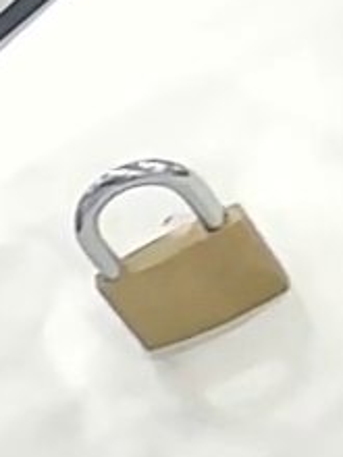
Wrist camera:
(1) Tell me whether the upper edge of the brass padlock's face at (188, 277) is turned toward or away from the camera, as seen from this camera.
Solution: Toward.
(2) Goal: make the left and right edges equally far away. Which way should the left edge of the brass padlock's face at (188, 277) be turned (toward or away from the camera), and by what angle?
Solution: Turn it away from the camera by 1°.
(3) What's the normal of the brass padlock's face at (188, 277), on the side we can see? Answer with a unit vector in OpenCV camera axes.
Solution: (0.01, 0.46, -0.89)
